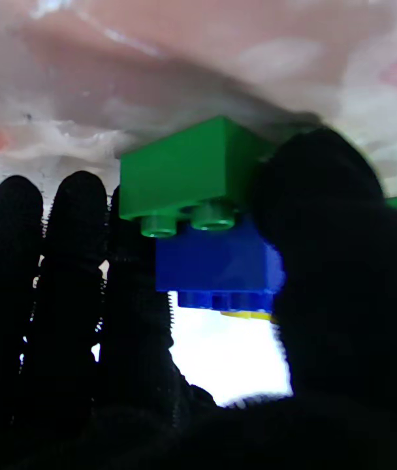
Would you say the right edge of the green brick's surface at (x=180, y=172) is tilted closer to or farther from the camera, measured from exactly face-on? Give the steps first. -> Normal (right, down, forward): [-0.49, -0.11, -0.87]
Result: closer to the camera
